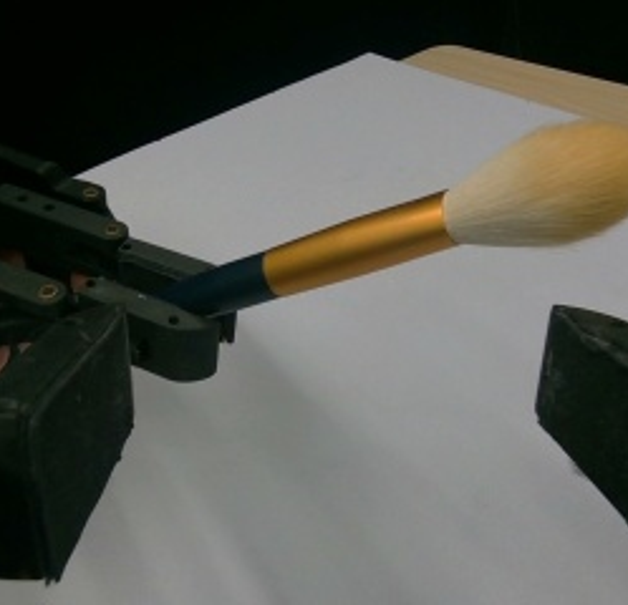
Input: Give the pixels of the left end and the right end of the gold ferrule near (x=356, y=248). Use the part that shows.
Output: (x=265, y=277) and (x=450, y=218)
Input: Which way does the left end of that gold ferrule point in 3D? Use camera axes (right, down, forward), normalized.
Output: x=-0.84, y=0.23, z=0.48
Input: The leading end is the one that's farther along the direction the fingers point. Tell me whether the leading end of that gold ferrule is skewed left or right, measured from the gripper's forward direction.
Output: left
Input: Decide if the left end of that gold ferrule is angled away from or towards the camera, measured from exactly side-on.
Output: away
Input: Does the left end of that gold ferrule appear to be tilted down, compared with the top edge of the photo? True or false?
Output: true
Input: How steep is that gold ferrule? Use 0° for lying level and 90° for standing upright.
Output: 21 deg
